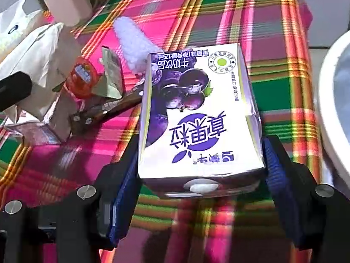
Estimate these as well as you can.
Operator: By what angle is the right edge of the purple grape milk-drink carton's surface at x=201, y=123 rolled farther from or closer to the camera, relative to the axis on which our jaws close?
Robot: 3 degrees closer
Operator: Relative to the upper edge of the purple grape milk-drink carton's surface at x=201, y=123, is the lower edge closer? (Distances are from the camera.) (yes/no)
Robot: yes
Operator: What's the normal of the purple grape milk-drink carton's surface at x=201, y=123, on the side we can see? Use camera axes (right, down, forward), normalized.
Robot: (-0.14, -0.46, -0.87)
